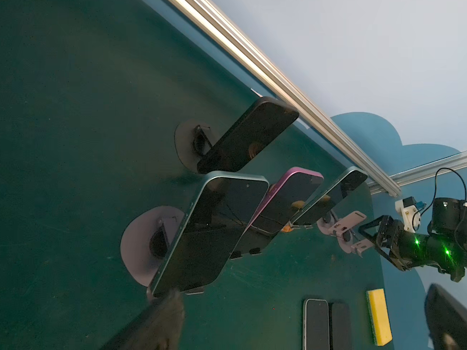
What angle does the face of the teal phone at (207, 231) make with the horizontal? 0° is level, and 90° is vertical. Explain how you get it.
Normal (right, down, forward): x=0.39, y=0.61, z=-0.69
Up: x=0.60, y=-0.28, z=-0.75
Result: 55°.
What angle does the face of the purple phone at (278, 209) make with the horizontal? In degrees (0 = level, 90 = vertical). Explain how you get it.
Normal (right, down, forward): x=0.34, y=0.70, z=-0.63
Up: x=0.60, y=-0.28, z=-0.75
Result: 61°.
